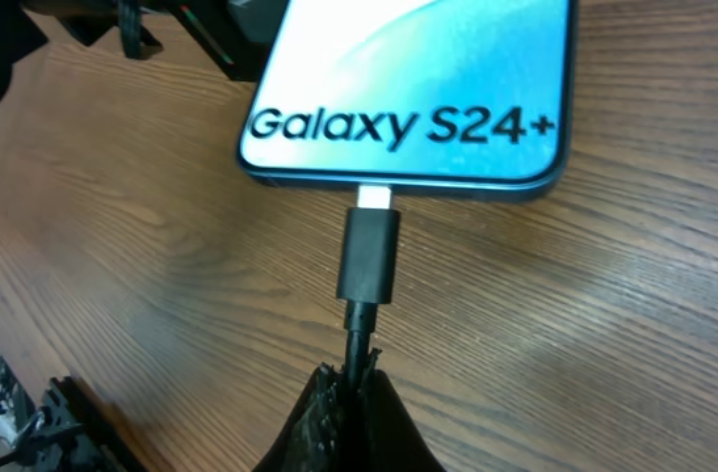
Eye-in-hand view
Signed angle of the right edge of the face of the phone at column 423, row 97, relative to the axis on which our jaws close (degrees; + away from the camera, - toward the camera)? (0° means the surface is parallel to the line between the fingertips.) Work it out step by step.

Normal (right, down, forward): x=-0.30, y=-0.34, z=-0.89
Line between the fingertips: x=1.00, y=0.01, z=-0.01
Result: -17

